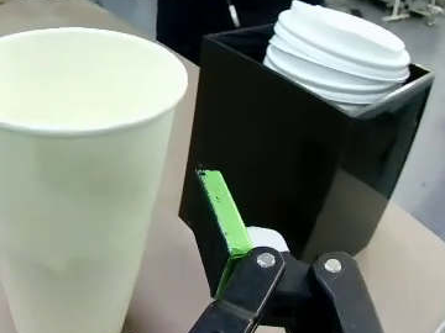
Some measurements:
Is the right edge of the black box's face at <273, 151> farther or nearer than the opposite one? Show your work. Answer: Normal (right, down, forward): (-0.72, 0.29, -0.63)
Result: nearer
